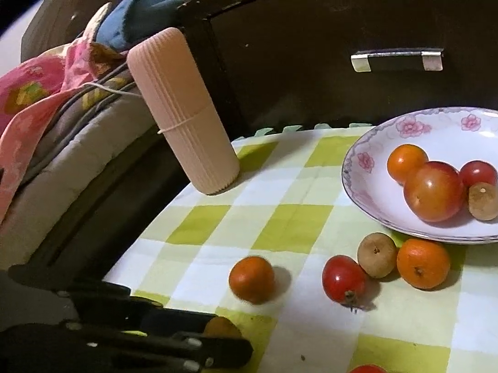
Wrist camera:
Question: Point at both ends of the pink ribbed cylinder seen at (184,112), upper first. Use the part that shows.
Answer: (149,37) and (223,188)

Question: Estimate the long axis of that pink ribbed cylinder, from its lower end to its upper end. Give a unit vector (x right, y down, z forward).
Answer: (-0.39, -0.79, -0.48)

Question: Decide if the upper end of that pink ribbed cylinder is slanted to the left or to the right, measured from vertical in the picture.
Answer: left

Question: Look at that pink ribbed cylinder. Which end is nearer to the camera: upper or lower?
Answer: upper

